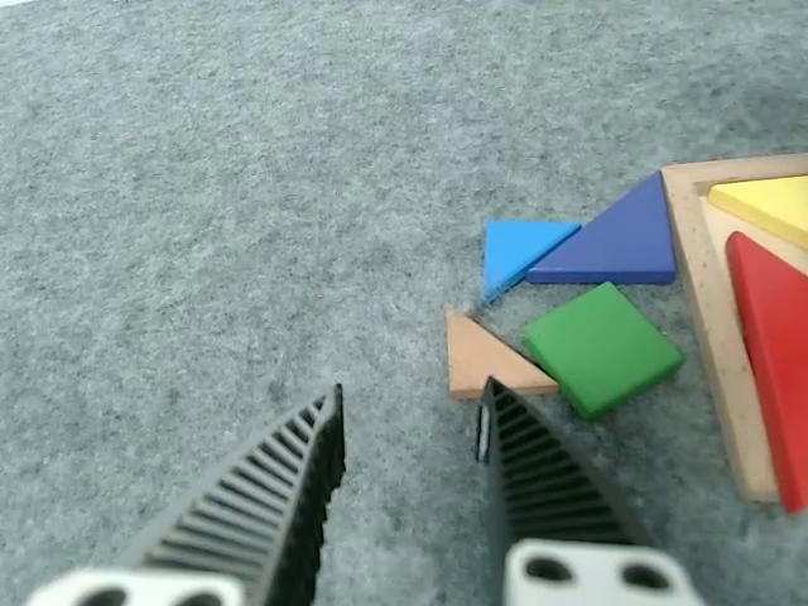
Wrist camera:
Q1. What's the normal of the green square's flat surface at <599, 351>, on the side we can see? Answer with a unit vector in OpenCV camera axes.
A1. [-0.09, -0.42, -0.90]

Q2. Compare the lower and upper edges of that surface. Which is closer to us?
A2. The lower edge

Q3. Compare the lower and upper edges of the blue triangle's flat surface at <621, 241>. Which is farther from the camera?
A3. The upper edge

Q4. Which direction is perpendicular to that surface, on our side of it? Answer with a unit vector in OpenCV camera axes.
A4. [-0.08, -0.56, -0.83]

